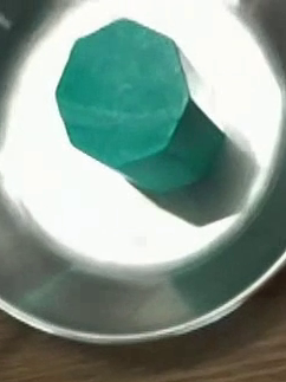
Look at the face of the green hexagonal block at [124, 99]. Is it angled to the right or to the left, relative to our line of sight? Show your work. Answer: Normal (right, down, forward): (-0.32, -0.16, -0.93)
Result: Left.
